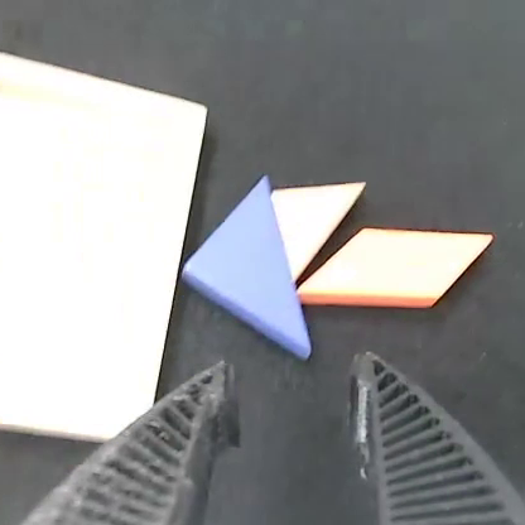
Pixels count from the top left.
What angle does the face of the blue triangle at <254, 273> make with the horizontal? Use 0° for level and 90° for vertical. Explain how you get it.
Normal (right, down, forward): (0.15, -0.50, -0.85)
Up: (0.14, -0.48, -0.87)
Result: 1°
